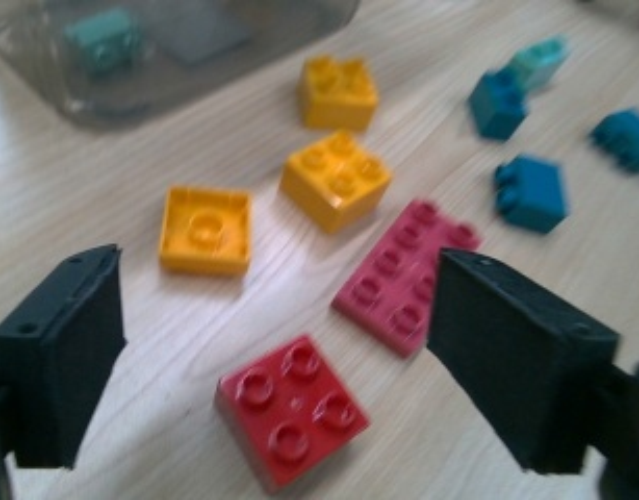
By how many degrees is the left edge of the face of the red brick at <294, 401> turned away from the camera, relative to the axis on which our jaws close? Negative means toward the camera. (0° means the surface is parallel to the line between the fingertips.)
-3
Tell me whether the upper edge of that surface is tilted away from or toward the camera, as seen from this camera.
away from the camera
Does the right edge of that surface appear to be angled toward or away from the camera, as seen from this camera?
away from the camera
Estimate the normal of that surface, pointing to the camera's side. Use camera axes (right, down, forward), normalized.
x=0.20, y=-0.57, z=-0.80
